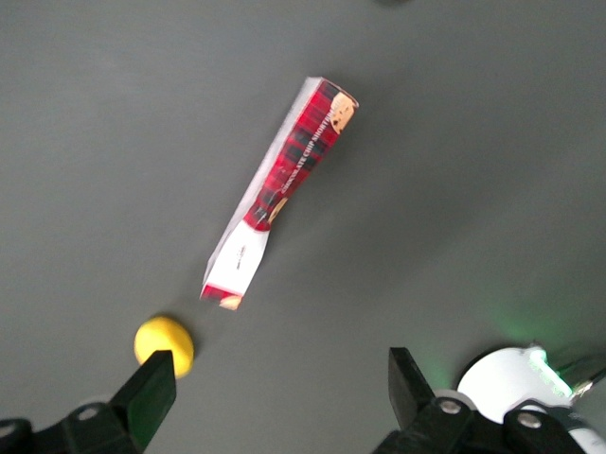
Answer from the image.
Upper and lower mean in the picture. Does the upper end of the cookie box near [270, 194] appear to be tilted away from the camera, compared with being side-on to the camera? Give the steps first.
Ends: upper [333, 83]; lower [209, 302]
Axis, lower to upper (right, down, forward): (0.50, -0.80, -0.33)
Result: no
